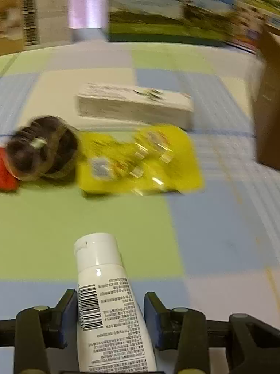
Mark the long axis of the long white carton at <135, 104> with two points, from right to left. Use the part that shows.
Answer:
<194, 112> and <76, 101>
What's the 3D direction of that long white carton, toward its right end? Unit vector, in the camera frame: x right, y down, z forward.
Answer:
x=0.99, y=0.11, z=0.01
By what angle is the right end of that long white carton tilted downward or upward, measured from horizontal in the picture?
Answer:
6 degrees down
